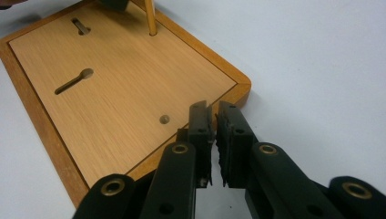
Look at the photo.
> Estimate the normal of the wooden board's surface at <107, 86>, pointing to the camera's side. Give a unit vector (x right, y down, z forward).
(-0.05, -0.50, -0.86)
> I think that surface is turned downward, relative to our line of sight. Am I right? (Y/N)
N
